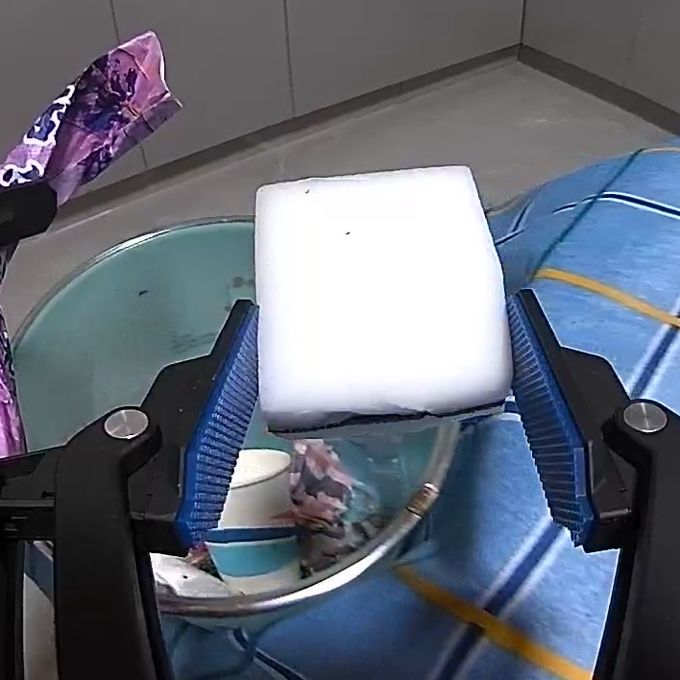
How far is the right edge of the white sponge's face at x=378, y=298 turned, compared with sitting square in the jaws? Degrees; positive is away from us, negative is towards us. -2
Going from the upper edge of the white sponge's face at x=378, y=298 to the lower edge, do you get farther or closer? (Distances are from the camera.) Closer.
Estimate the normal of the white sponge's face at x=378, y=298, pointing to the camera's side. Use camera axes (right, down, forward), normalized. (-0.08, -0.40, -0.91)
